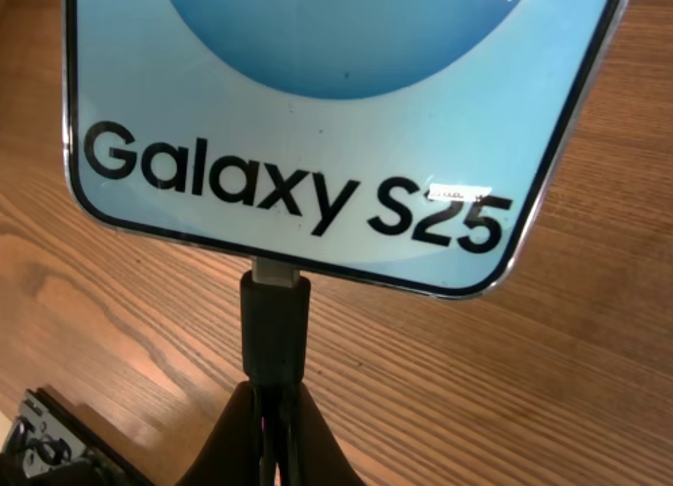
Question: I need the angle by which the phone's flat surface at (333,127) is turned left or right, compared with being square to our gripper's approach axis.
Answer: 10 deg left

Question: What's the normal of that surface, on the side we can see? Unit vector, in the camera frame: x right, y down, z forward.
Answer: (-0.04, 0.28, -0.96)

